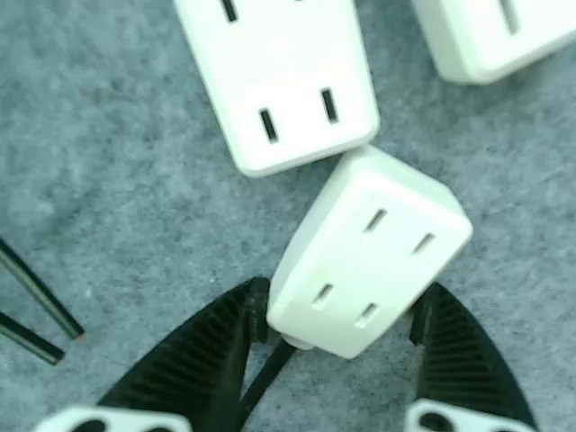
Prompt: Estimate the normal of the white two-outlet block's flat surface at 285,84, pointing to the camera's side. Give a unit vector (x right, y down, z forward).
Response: [0.02, 0.38, -0.92]

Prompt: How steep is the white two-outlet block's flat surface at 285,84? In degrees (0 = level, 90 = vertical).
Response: 3°

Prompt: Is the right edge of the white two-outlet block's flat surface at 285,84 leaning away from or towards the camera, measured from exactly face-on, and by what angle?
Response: Away by 1°

